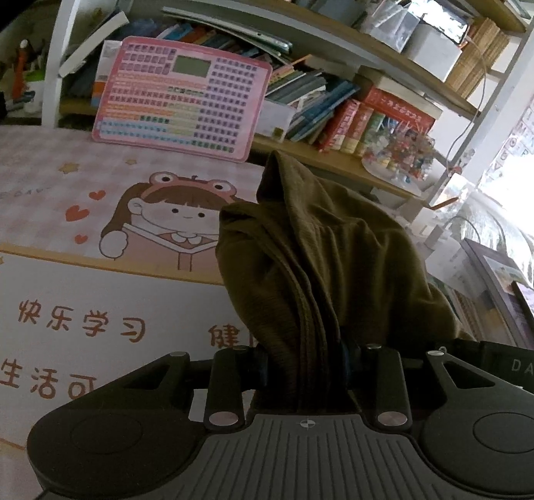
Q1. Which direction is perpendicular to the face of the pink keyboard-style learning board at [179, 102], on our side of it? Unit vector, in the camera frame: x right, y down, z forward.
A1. x=0.30, y=0.28, z=-0.91

